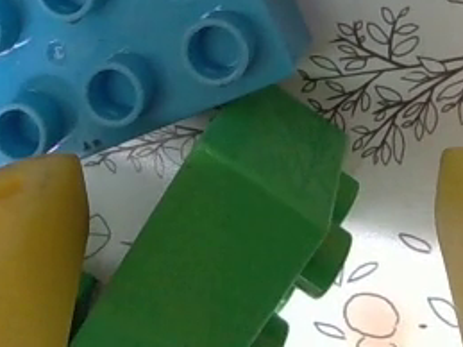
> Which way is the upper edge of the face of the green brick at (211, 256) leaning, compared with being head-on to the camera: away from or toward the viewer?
toward
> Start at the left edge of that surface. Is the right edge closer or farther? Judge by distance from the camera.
closer
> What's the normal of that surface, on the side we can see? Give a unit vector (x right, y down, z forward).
x=-0.22, y=0.41, z=-0.88
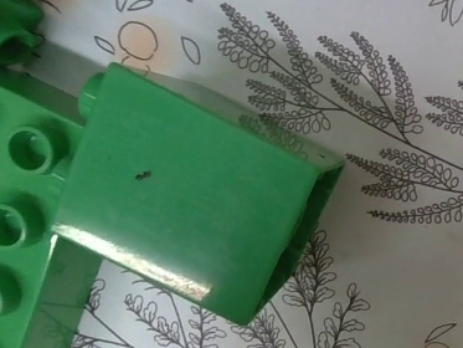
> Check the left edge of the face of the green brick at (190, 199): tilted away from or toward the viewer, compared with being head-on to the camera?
away
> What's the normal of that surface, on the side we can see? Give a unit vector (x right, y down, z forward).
x=-0.31, y=0.09, z=-0.95
